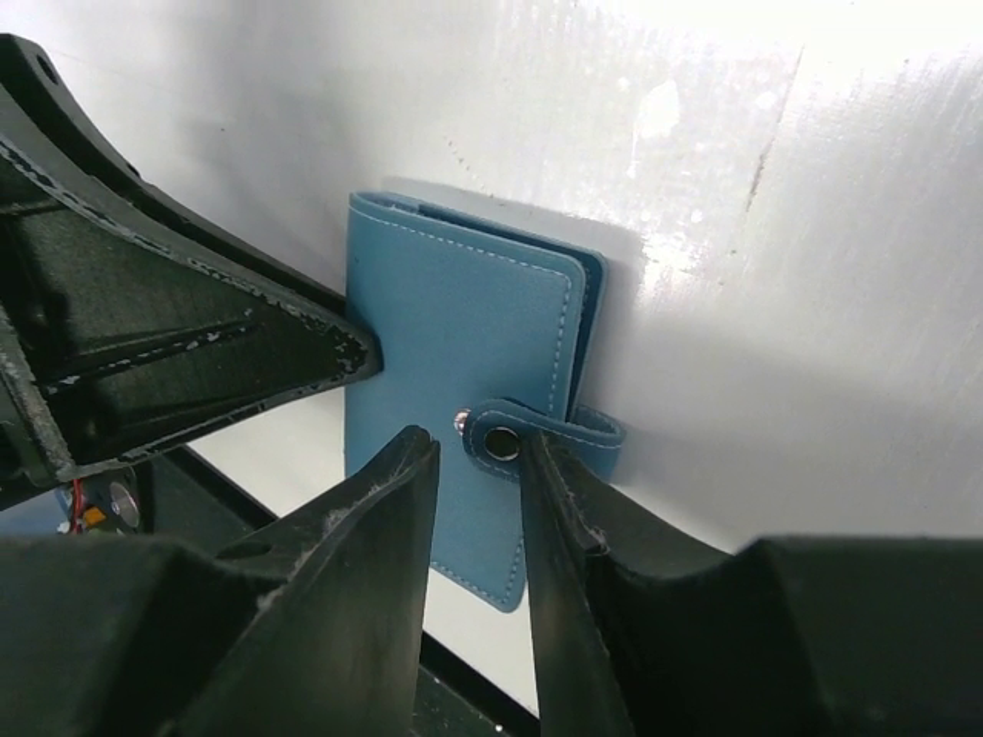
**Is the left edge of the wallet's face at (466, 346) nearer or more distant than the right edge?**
more distant

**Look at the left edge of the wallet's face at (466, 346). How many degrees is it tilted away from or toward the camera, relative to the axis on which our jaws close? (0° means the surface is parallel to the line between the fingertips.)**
35 degrees away

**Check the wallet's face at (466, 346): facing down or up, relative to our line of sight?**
down

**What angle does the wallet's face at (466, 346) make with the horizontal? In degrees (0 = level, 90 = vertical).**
1 degree

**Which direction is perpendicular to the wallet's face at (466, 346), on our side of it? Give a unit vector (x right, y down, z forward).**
[-0.56, 0.33, -0.76]

